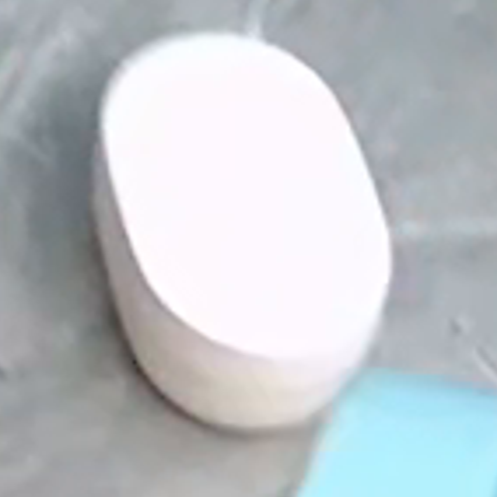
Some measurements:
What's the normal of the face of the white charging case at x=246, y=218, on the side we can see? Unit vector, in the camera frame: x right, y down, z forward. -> x=0.15, y=-0.60, z=-0.79
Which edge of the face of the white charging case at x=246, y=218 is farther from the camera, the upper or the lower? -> the upper edge
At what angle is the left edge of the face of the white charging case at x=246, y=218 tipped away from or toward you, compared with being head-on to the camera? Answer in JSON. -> {"direction": "toward", "degrees": 11}
